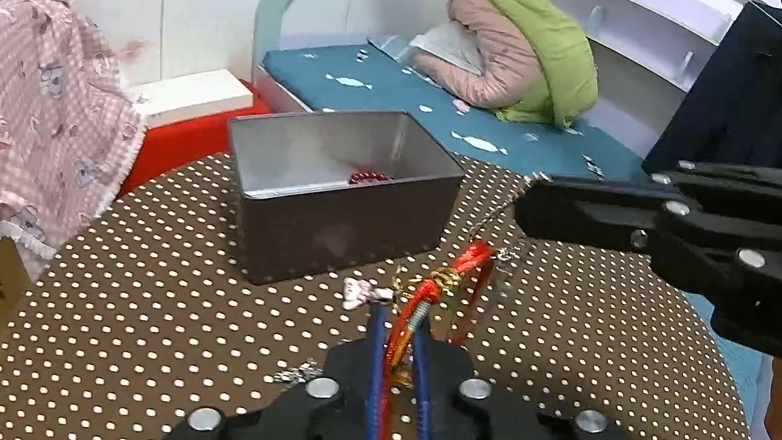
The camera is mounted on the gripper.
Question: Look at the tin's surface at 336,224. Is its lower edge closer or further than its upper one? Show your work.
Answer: Normal (right, down, forward): [0.42, 0.64, -0.64]
Result: Further.

